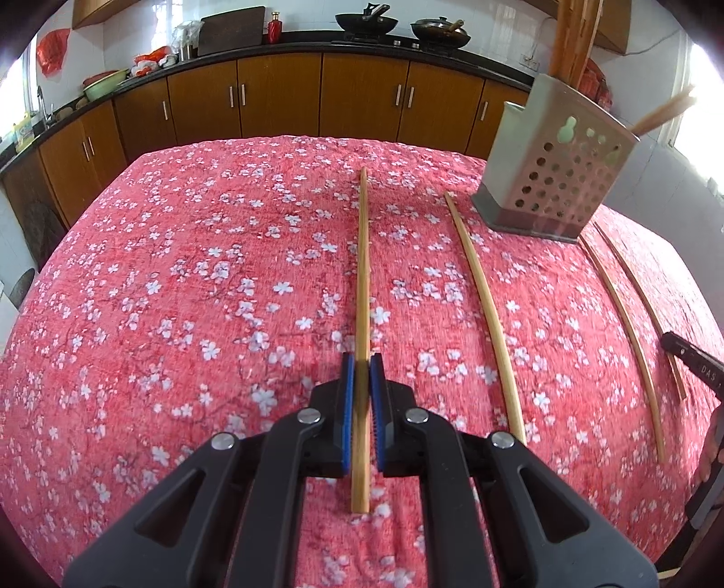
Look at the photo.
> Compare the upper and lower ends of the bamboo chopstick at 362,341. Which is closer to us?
Lower
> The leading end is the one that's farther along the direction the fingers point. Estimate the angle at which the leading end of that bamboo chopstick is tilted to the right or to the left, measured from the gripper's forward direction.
Right by 1°
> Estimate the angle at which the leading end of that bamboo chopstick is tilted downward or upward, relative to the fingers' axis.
Up by 36°
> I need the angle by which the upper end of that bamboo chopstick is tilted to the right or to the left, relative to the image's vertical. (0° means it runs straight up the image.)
Right by 1°
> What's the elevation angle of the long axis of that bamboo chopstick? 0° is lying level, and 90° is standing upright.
1°
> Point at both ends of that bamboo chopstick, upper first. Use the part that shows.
364,167 and 360,513
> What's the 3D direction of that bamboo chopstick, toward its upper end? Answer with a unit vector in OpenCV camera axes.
(0.01, -0.78, 0.63)
